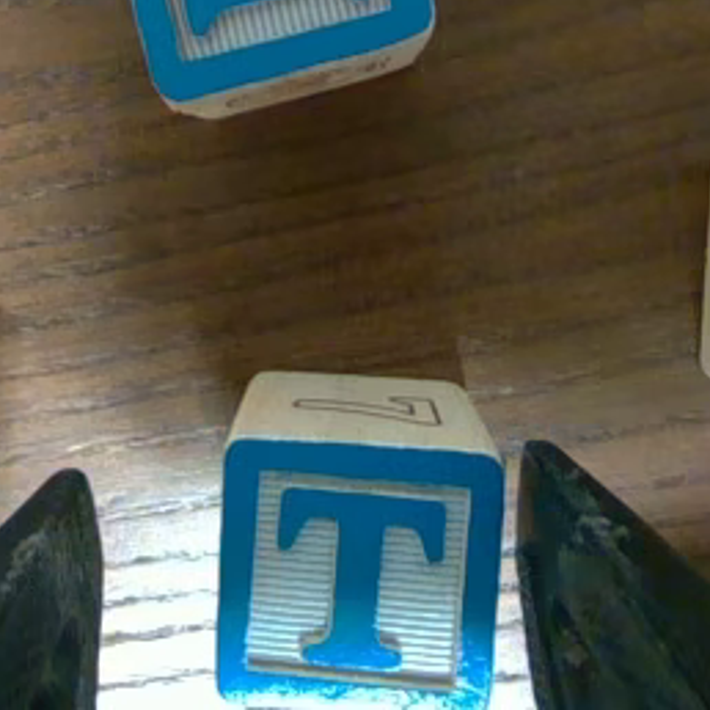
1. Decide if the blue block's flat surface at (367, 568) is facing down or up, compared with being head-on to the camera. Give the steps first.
Normal (right, down, forward): (0.01, 0.22, -0.97)
Result: Down
